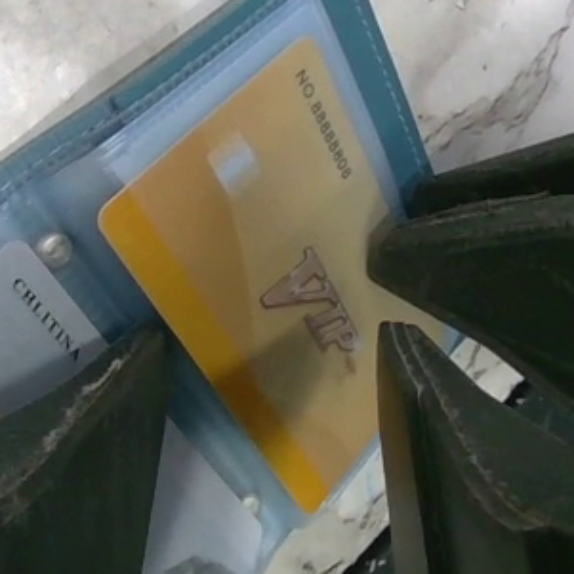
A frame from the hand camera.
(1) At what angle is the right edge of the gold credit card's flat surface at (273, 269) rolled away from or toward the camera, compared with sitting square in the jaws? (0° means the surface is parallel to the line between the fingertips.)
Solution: Away from the camera by 40 degrees
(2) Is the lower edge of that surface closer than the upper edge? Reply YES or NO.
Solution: NO
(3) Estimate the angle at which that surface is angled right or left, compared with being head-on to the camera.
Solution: Right by 39 degrees
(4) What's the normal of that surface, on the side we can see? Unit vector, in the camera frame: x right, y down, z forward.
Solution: x=0.63, y=0.22, z=-0.75
